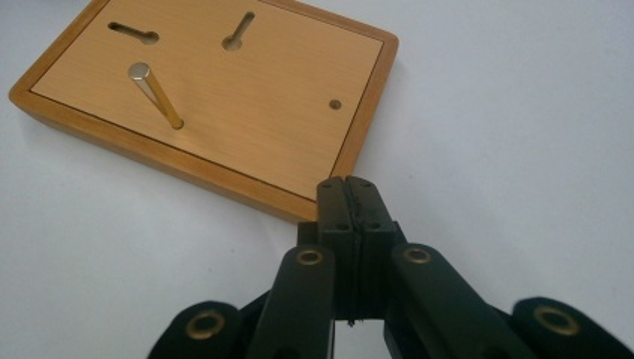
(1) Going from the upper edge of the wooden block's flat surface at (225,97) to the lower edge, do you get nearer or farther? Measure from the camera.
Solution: Nearer.
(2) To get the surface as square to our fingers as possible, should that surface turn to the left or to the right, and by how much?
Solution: Turn it to the left by 5°.
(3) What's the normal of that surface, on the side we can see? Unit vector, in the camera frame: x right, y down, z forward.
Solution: [0.07, -0.35, -0.93]
